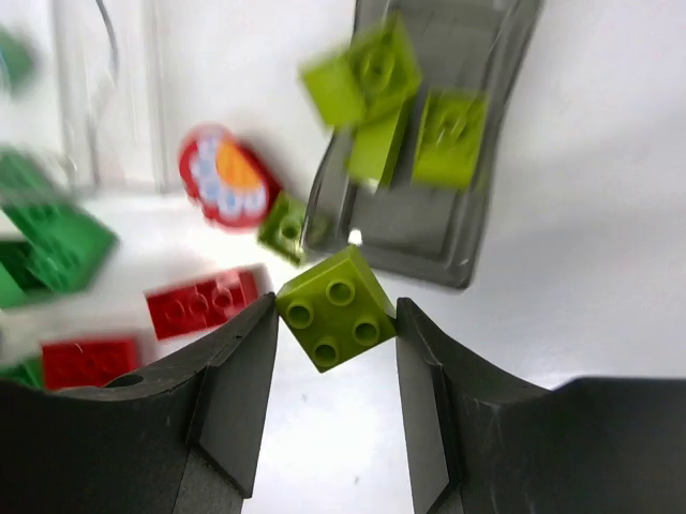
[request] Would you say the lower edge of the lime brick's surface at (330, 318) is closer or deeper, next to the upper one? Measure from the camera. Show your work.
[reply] Normal (right, down, forward): [-0.11, 0.23, -0.97]
Result: Deeper.
